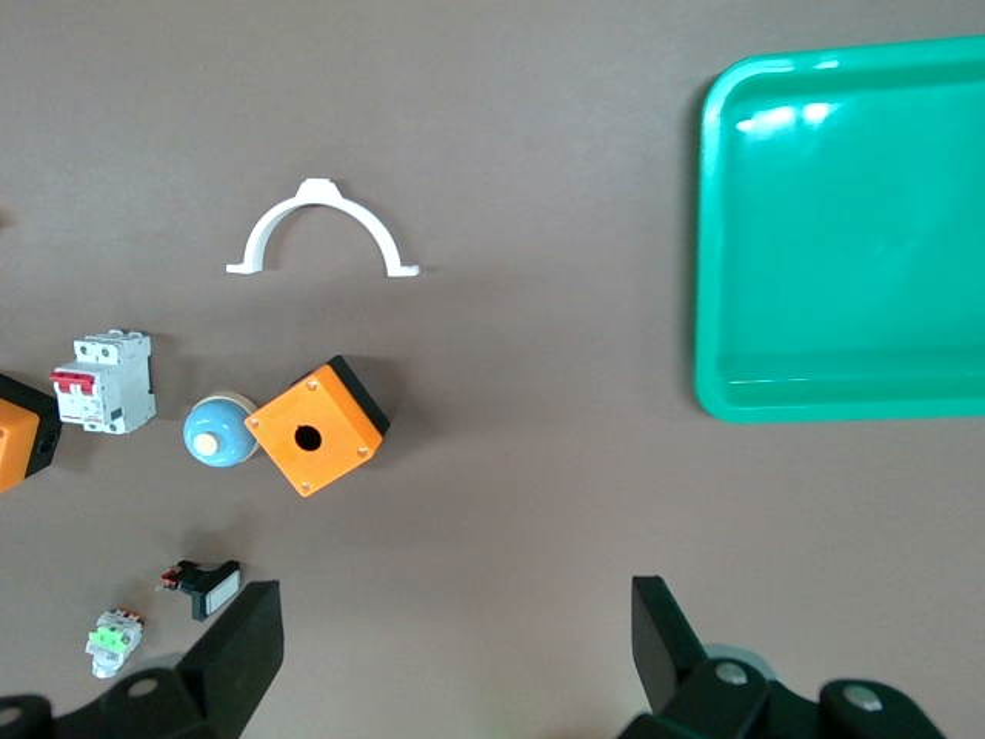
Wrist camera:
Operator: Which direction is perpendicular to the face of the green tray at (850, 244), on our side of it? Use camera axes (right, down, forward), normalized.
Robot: x=-0.08, y=0.28, z=-0.96
